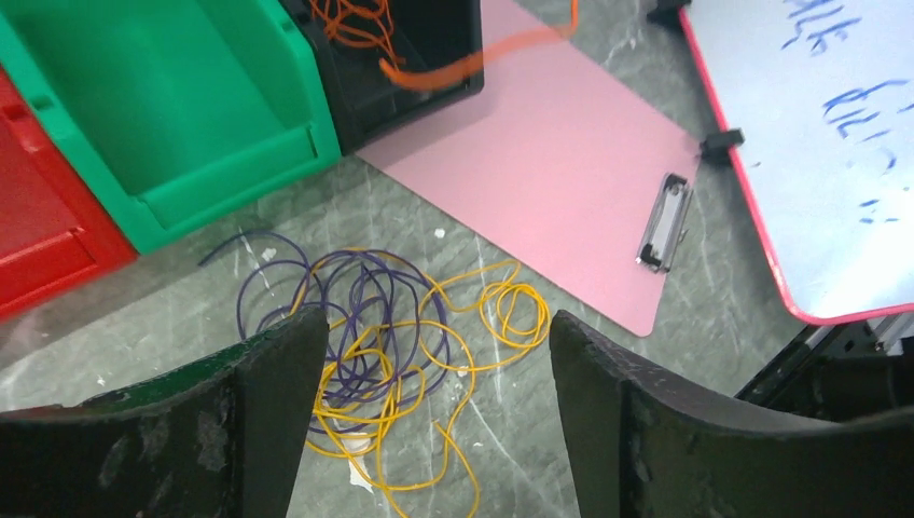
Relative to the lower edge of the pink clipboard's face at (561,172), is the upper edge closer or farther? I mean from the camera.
farther
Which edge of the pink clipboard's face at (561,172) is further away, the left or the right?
right
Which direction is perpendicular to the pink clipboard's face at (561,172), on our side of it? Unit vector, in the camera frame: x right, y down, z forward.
(0.34, -0.28, -0.89)
